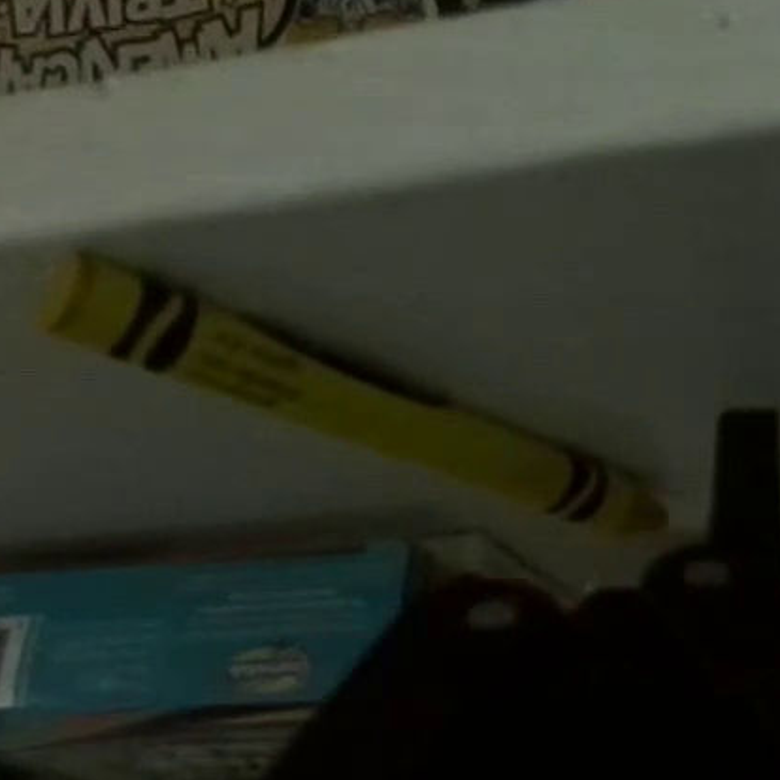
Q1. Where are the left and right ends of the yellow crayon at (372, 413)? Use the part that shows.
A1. (49, 288) and (664, 526)

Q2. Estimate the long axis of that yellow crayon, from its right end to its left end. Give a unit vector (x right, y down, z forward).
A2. (-0.80, -0.34, -0.50)

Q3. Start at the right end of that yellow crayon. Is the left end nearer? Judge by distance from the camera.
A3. Yes.

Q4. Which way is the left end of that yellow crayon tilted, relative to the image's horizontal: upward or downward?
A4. Up.

